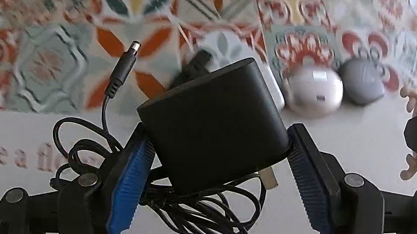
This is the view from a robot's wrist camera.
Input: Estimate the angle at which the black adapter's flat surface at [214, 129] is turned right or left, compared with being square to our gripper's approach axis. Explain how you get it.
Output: Normal (right, down, forward): [-0.06, 0.12, -0.99]
Fingers: [0.03, -0.46, 0.89]
Result: left by 2 degrees
